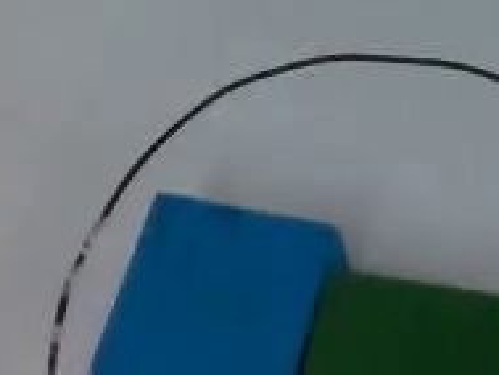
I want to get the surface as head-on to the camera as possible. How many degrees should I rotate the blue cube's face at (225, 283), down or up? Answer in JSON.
{"turn": "down", "degrees": 21}
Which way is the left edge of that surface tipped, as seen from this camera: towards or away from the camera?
away
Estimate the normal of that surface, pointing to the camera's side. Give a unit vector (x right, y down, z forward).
[-0.16, -0.40, -0.90]
